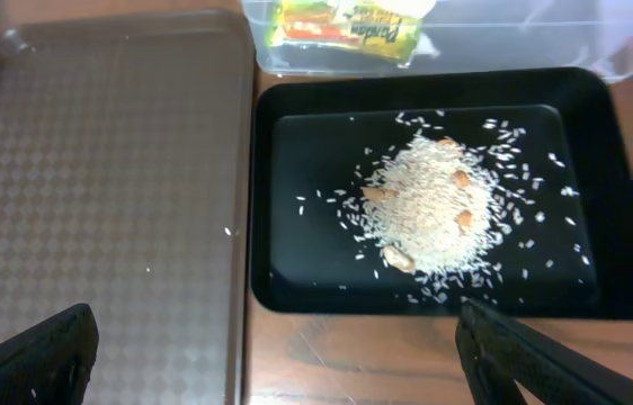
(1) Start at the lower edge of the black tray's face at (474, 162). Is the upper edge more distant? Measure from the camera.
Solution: Yes.
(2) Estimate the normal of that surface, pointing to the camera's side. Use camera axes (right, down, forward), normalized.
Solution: x=-0.01, y=-0.24, z=-0.97
